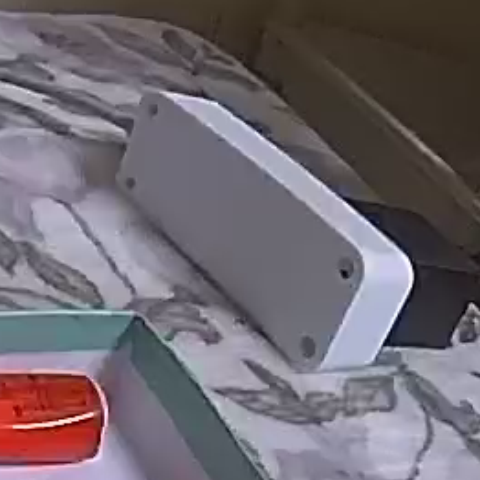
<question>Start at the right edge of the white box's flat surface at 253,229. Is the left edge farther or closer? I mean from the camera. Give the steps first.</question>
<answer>Normal (right, down, forward): [-0.68, -0.03, -0.73]
Result: farther</answer>
